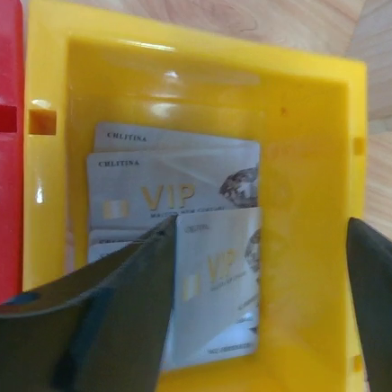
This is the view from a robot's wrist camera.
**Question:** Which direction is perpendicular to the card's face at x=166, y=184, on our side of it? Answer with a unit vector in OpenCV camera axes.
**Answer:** (0.30, 0.02, -0.95)

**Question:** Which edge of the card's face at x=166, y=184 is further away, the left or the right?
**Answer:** right

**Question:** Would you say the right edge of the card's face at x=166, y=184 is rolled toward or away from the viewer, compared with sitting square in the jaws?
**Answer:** away

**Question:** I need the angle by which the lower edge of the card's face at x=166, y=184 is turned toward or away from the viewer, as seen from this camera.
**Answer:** 0°

